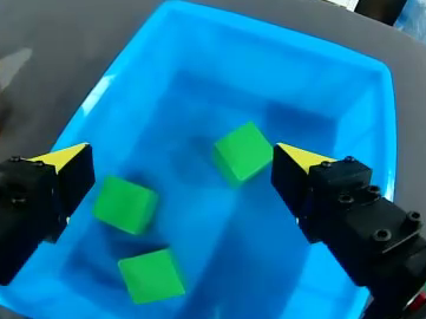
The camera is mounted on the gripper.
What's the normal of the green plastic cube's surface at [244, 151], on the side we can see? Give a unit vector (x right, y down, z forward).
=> (0.08, -0.14, -0.99)
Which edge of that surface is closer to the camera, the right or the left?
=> Left.
